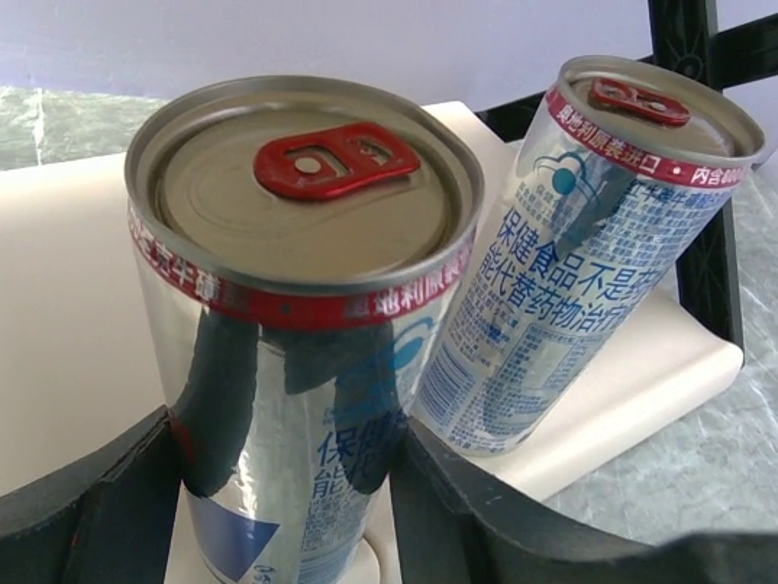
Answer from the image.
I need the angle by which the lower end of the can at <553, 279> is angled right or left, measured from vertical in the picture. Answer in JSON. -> {"direction": "left", "degrees": 32}
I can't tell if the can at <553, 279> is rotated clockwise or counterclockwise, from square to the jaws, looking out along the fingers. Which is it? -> Clockwise
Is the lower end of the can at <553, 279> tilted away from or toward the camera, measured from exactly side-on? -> Away
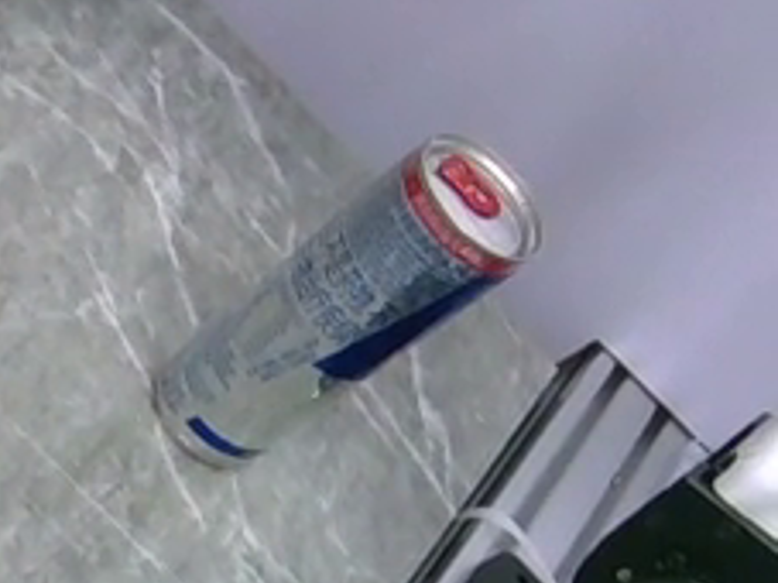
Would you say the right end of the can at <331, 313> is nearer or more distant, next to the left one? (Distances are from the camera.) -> Nearer
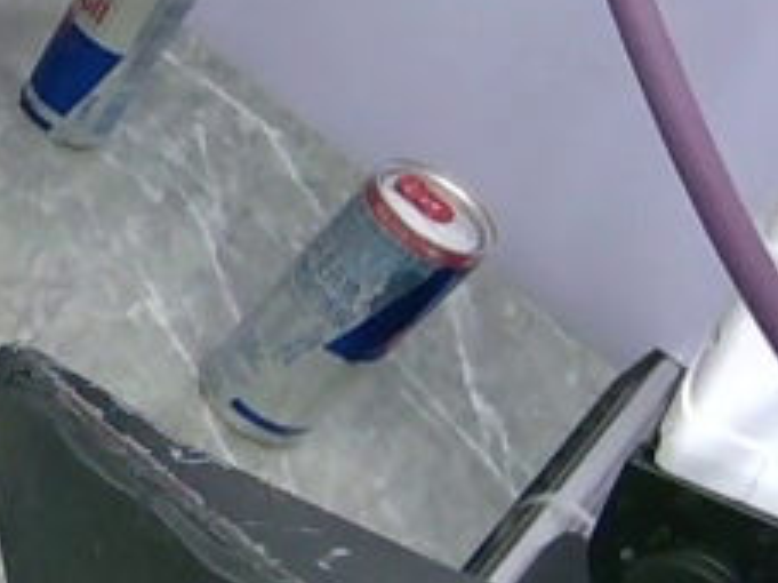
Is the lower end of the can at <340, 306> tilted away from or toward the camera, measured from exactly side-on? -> Away
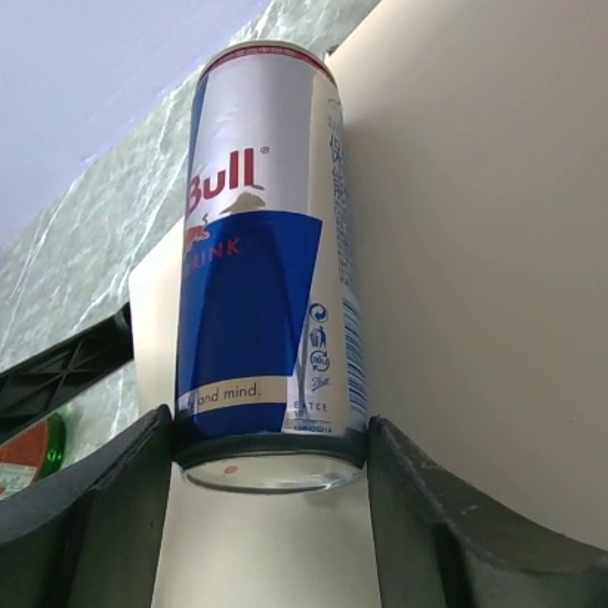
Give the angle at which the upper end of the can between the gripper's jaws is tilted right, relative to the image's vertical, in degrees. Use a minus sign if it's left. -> 0
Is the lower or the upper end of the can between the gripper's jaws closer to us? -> Lower
